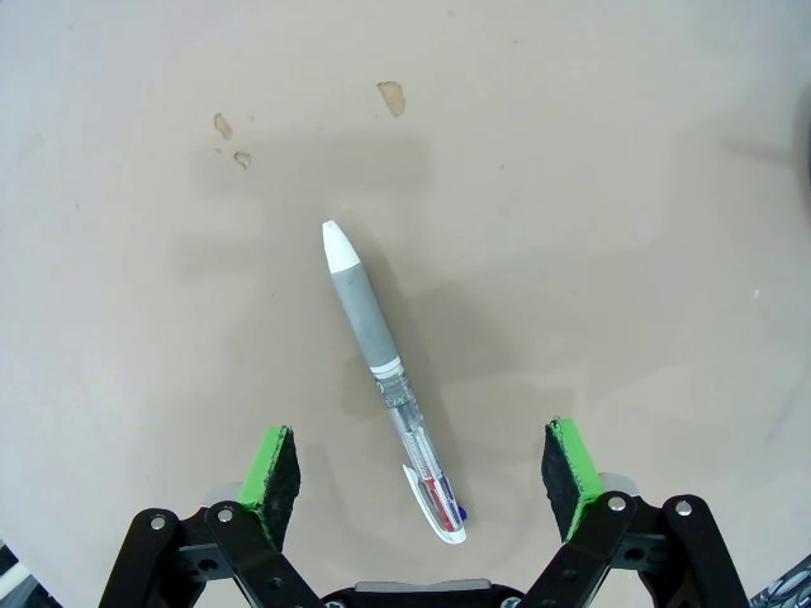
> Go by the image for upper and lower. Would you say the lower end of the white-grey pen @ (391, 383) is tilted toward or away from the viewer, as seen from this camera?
Away
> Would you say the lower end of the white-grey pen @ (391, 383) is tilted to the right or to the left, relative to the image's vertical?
Right
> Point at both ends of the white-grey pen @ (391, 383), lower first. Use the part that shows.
(456, 543) and (329, 221)
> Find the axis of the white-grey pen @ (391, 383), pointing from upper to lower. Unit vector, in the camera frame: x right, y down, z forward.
(0.32, 0.91, 0.28)
